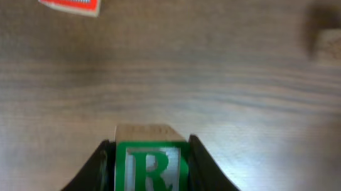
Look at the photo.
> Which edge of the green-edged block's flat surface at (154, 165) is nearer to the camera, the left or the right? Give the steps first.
Normal (right, down, forward): [0.21, 0.12, -0.97]
Result: Left.
